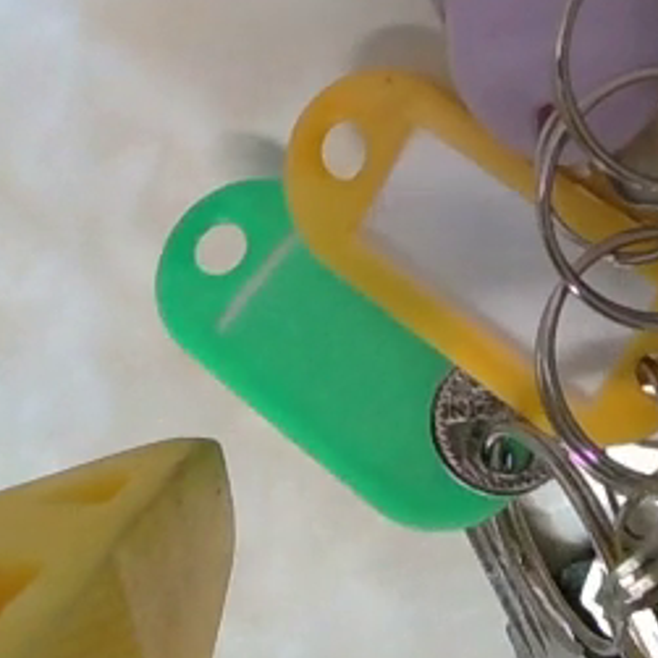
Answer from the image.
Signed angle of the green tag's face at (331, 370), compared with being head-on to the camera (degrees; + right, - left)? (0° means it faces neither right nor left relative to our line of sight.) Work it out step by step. Normal (right, down, forward): x=-0.38, y=0.16, z=-0.91
Result: -23
